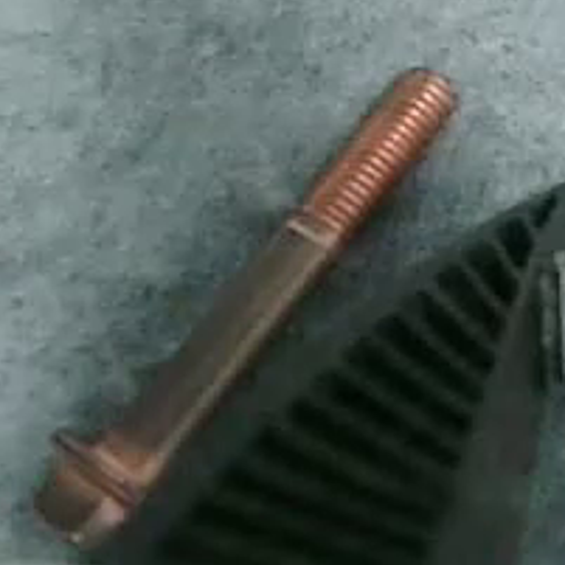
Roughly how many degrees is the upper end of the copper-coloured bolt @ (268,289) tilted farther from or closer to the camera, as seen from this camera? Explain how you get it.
Ends: upper (441,77); lower (66,536)
Axis, lower to upper (right, down, forward): (0.62, -0.79, 0.05)
Result: 3 degrees farther from the camera
